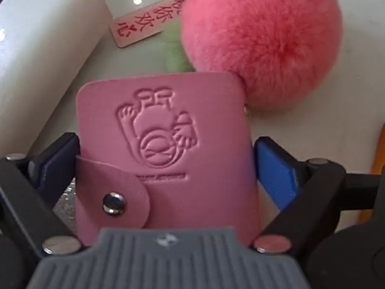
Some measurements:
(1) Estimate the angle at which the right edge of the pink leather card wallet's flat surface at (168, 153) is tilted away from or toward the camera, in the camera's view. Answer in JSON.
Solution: {"direction": "away", "degrees": 2}
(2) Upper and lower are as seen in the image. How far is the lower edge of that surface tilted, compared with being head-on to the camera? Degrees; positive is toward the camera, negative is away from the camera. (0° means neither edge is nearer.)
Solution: 6
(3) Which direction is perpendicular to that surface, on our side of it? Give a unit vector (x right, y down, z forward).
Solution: [0.09, -0.13, -0.99]
